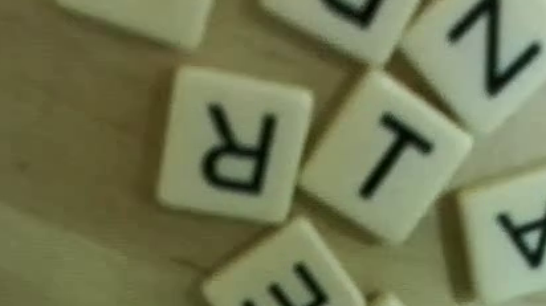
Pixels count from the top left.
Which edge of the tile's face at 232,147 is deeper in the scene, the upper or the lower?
the lower edge
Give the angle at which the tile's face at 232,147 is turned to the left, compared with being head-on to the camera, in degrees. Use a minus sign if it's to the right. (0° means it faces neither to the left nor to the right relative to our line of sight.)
-6
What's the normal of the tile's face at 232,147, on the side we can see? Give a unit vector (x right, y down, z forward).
(0.14, 0.26, -0.96)
